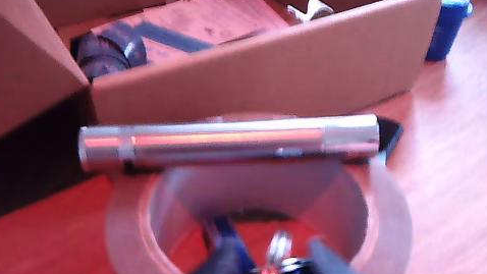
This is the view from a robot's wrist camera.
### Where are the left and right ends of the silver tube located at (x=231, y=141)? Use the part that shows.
(x=78, y=152) and (x=378, y=131)

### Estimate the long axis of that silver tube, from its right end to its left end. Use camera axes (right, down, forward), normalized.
(-0.99, 0.07, -0.08)

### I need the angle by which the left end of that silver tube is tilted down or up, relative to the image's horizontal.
Down by 4°

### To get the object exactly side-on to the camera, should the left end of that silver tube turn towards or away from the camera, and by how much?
Turn it away from the camera by 3°

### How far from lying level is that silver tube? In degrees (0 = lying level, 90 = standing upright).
1°

